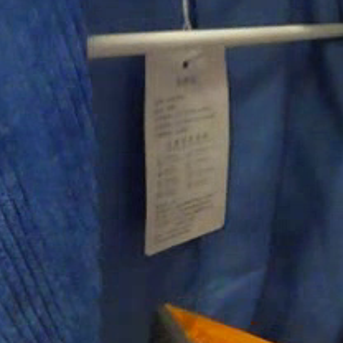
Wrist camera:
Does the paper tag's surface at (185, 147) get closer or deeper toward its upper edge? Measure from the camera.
Closer
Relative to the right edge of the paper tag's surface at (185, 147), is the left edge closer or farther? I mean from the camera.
Closer
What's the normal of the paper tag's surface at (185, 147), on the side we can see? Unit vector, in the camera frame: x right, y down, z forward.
x=0.69, y=0.21, z=-0.69
